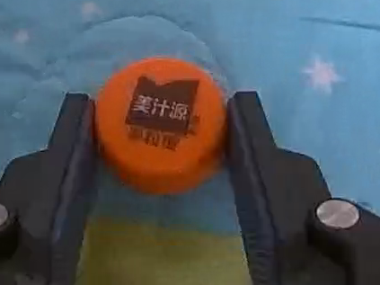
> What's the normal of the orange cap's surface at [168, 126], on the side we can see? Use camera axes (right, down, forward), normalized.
x=-0.10, y=-0.37, z=-0.92
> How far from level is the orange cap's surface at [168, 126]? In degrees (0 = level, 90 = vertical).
1°.
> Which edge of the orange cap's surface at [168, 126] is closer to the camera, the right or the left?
Right.
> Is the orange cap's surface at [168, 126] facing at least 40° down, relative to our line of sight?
Nope.
